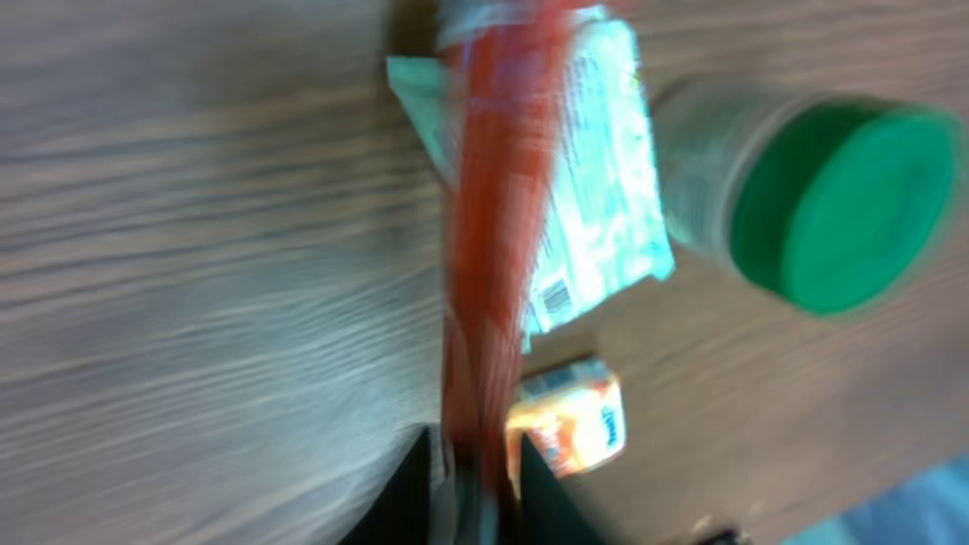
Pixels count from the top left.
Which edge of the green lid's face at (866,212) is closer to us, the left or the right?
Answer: the left edge
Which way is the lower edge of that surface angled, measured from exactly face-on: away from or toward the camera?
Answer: away from the camera
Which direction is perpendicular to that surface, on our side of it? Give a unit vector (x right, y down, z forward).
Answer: [0.33, 0.42, -0.84]
